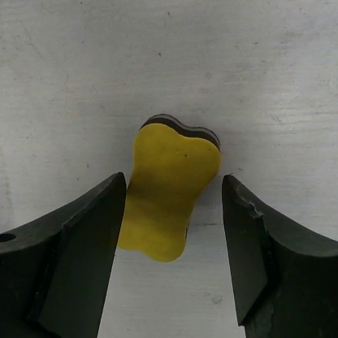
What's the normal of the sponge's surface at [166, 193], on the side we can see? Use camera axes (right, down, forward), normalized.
(-0.22, 0.39, -0.89)
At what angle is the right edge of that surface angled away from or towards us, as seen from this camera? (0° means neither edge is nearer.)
15 deg towards
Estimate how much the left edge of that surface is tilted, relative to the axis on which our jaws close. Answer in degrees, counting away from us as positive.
10
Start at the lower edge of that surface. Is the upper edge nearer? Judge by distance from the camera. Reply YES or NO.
YES
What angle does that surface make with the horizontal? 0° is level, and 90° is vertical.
6 deg
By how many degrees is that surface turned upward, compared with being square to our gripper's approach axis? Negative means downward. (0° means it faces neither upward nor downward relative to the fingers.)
31
